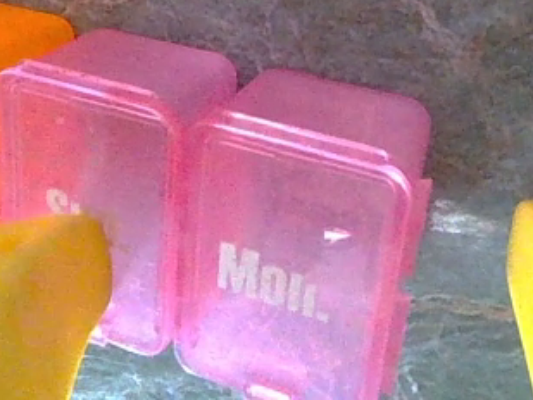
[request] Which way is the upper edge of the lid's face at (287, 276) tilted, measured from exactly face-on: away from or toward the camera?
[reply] Toward the camera
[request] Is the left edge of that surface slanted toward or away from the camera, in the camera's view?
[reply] Away from the camera
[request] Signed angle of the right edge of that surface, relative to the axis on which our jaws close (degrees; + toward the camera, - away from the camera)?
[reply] 18
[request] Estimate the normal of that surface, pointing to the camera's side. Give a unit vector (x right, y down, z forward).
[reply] (-0.35, 0.53, -0.77)
